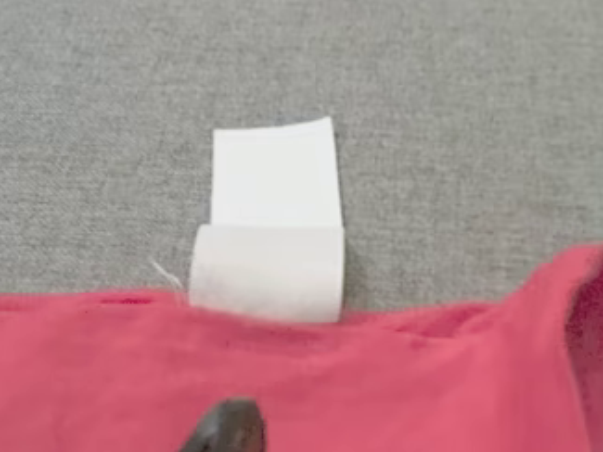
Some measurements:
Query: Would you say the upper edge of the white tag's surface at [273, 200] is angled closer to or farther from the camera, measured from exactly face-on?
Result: farther
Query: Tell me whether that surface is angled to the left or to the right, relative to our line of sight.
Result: left
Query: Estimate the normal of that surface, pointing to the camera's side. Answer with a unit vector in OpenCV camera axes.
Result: x=-0.09, y=-0.73, z=-0.68
